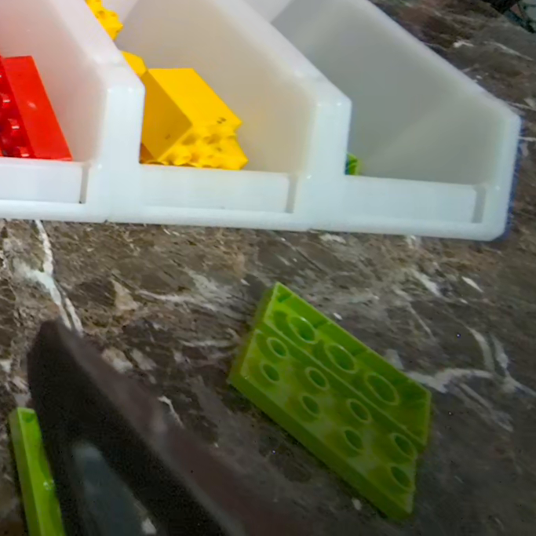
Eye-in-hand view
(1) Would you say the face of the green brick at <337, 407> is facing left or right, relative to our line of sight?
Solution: right
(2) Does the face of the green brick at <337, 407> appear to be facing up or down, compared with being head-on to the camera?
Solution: up
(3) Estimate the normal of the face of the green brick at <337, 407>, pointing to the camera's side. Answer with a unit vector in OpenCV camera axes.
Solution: x=0.58, y=-0.55, z=-0.60
